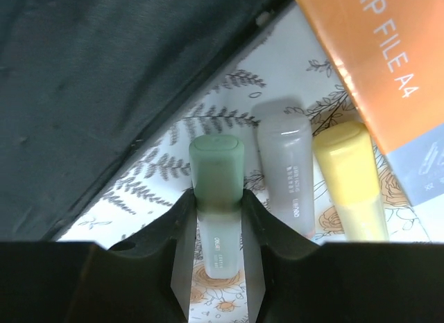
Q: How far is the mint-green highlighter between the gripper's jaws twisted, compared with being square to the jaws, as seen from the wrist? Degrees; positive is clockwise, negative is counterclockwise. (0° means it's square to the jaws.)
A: -1
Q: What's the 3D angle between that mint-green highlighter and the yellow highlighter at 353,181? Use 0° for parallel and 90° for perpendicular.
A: 26 degrees
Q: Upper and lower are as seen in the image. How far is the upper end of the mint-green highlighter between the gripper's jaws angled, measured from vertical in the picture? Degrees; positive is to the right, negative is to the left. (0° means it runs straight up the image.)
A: -2
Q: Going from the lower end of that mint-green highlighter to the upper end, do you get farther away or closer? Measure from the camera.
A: Closer
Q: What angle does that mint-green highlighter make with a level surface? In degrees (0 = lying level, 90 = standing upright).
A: 1 degree
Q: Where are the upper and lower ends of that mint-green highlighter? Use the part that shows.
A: 217,135 and 223,278
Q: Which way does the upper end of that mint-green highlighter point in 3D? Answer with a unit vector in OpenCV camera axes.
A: x=-0.02, y=-0.80, z=-0.60
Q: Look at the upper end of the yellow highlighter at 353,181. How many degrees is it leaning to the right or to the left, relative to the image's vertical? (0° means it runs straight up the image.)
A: To the left by 16 degrees
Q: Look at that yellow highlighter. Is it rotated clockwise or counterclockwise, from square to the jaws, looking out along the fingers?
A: Counterclockwise
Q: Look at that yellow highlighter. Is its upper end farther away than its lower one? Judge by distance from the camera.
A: No
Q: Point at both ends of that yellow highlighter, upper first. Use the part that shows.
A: 337,124 and 370,243
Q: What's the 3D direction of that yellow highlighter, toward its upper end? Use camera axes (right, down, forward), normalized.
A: x=-0.46, y=-0.68, z=-0.58
